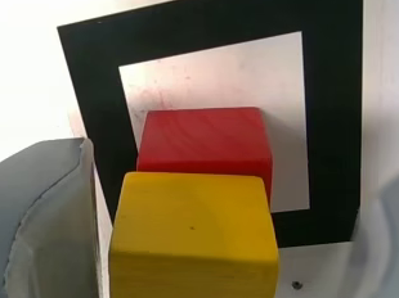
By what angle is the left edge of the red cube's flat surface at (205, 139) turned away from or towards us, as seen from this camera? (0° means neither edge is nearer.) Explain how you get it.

Normal (right, down, forward): (-0.01, -0.87, -0.50)
Result: away by 1°

